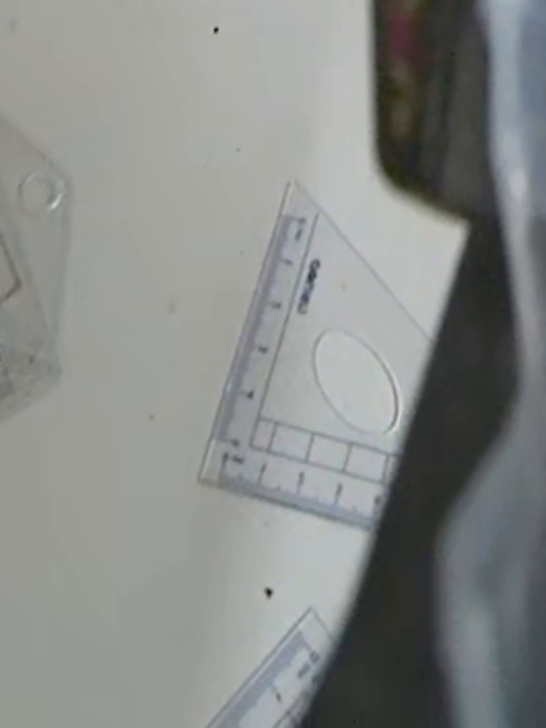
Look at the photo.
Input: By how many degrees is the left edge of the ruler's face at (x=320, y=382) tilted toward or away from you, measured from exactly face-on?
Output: 7° away.
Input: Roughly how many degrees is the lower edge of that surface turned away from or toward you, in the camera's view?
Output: 10° toward.
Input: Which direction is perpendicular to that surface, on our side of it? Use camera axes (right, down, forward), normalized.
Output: (-0.15, -0.18, -0.97)
